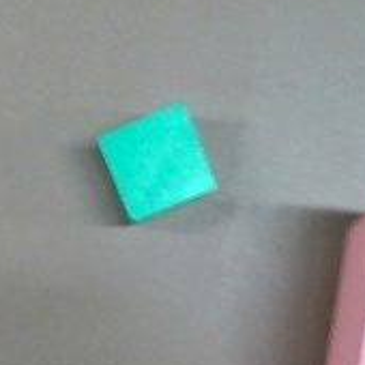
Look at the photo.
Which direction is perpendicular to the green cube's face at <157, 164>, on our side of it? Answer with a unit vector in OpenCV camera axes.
(0.07, -0.05, -1.00)
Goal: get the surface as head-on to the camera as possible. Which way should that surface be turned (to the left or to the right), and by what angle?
turn it left by 2 degrees
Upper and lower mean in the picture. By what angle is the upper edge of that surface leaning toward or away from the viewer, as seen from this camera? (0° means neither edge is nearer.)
away by 4 degrees
